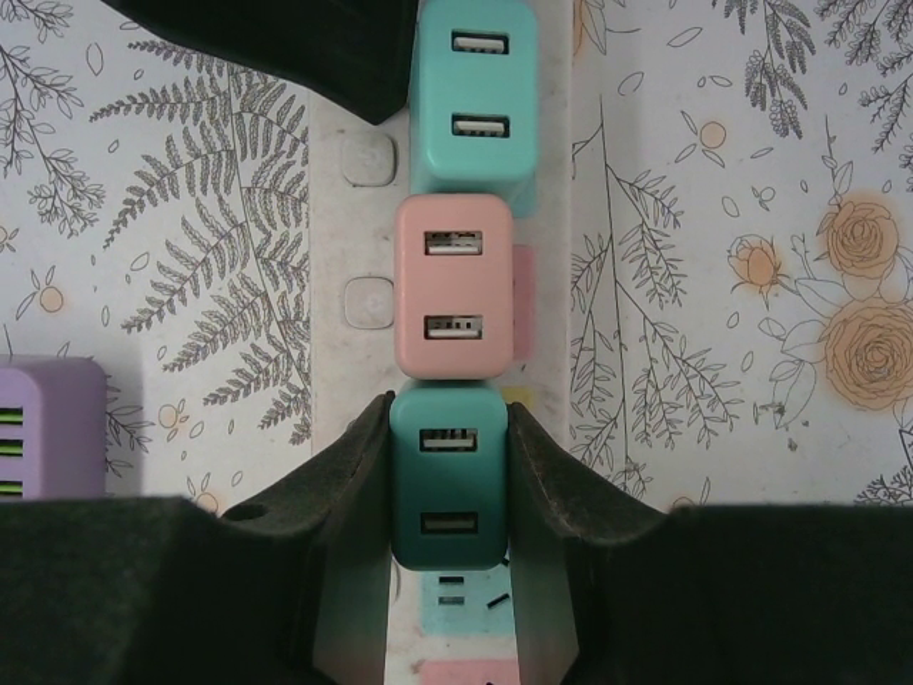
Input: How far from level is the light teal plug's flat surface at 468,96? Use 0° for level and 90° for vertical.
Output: 3°
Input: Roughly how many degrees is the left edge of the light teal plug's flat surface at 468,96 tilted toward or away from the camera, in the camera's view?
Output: toward the camera by 5°
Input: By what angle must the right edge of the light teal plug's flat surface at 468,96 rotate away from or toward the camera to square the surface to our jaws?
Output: turn it toward the camera by 4°
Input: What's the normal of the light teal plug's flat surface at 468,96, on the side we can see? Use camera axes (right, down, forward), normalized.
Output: [0.07, 0.02, -1.00]
